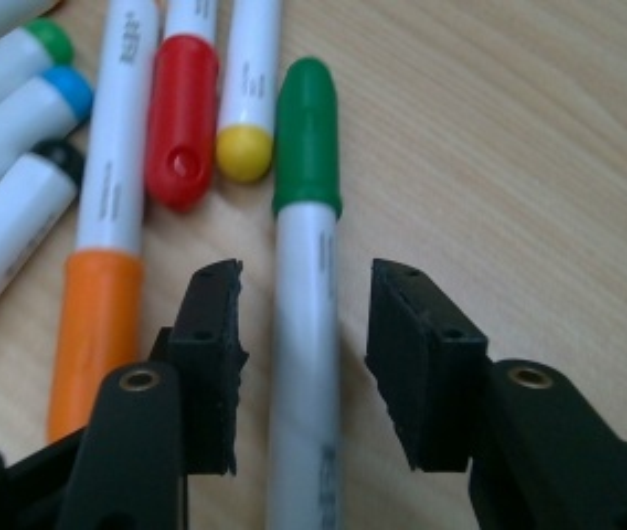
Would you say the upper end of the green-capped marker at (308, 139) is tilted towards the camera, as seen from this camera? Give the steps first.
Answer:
Ends: upper (309, 58); lower (307, 215)
Axis, lower to upper (right, down, forward): (0.01, -0.92, 0.38)
Result: No
